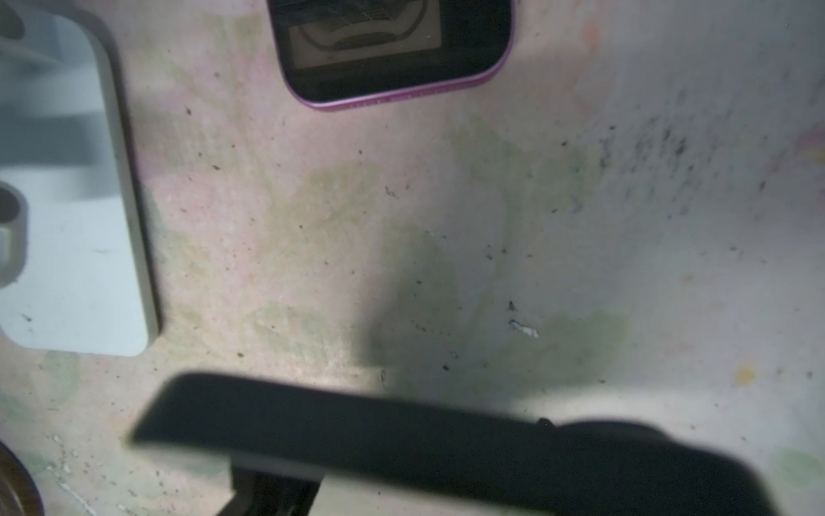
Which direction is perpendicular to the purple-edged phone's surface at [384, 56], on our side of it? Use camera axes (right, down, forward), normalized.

x=-0.11, y=0.21, z=-0.97

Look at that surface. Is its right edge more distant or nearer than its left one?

Nearer

